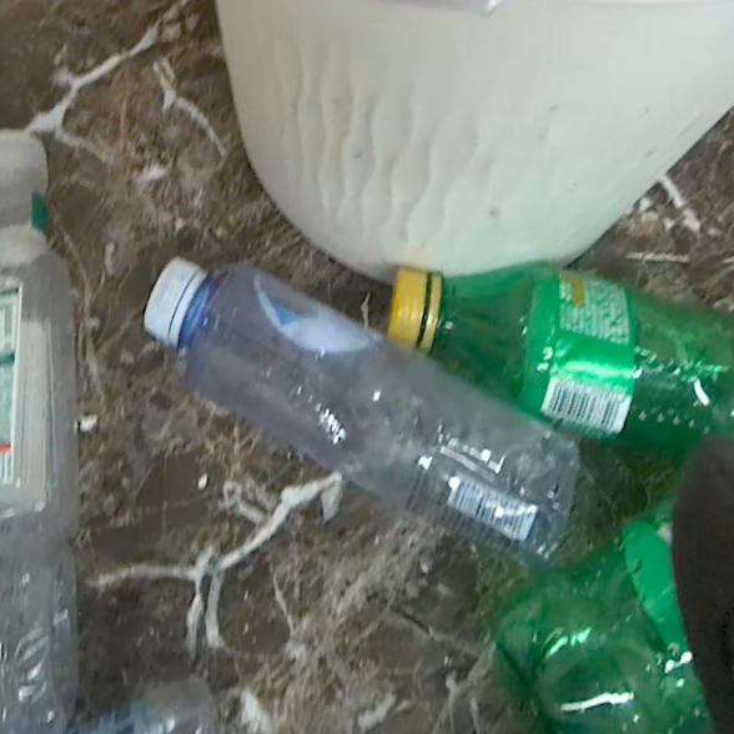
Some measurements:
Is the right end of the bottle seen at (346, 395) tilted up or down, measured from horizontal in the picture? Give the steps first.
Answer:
Ends: right (566, 523); left (155, 284)
Result: Down
